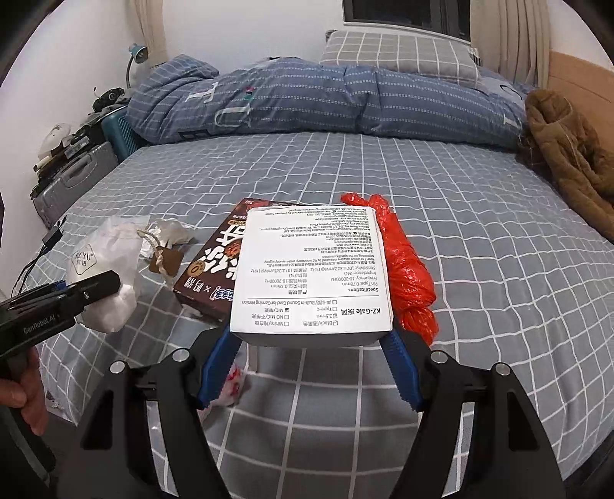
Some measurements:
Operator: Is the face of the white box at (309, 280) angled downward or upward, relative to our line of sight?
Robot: up
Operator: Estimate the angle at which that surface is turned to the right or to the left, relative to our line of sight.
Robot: left by 3°
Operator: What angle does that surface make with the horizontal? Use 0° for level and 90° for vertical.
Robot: 16°
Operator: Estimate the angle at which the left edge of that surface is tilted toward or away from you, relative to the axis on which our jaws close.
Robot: away by 2°
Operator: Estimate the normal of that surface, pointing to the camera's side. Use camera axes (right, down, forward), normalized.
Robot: x=-0.05, y=-0.52, z=-0.85
